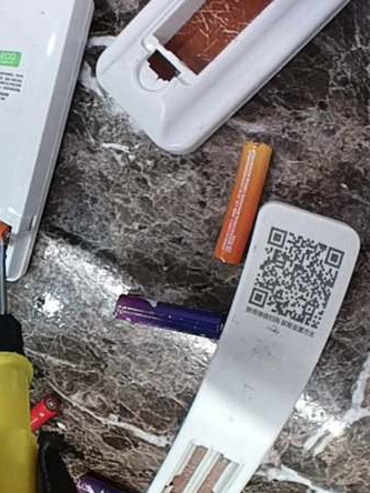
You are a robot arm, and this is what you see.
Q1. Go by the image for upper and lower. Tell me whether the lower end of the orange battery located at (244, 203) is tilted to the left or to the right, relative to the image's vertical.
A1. Left

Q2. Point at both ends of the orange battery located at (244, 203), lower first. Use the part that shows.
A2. (225, 262) and (260, 142)

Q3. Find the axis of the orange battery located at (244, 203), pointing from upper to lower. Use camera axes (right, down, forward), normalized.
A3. x=-0.31, y=0.93, z=0.19

